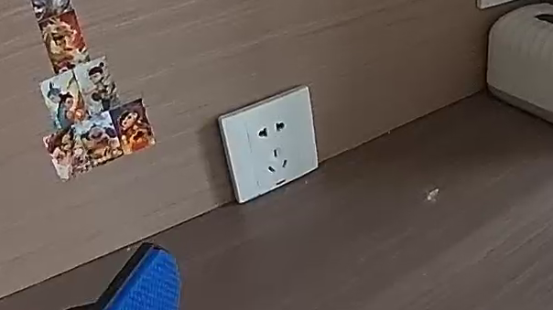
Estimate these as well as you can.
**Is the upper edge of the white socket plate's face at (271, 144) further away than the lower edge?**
no

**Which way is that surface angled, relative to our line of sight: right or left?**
right

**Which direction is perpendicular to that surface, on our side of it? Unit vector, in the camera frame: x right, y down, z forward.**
(0.49, 0.38, -0.78)

